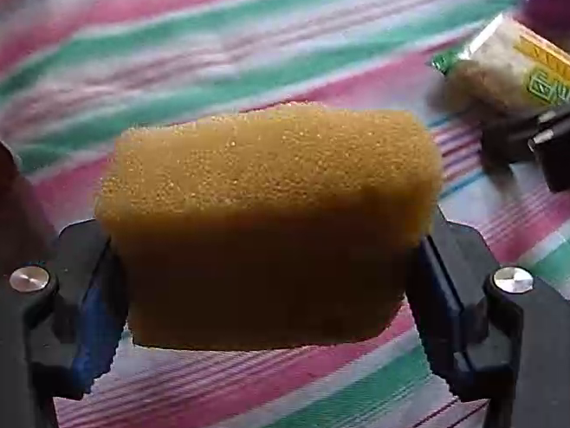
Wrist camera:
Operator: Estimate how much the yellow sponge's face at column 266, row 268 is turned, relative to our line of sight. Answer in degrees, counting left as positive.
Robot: -3
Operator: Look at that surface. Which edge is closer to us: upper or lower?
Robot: Upper.
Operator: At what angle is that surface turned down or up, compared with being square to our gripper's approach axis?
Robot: Down by 7 deg.
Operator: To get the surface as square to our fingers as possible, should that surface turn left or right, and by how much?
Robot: Turn it left by 2 deg.
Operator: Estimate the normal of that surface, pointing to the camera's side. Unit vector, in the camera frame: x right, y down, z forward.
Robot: [0.07, 0.67, -0.74]
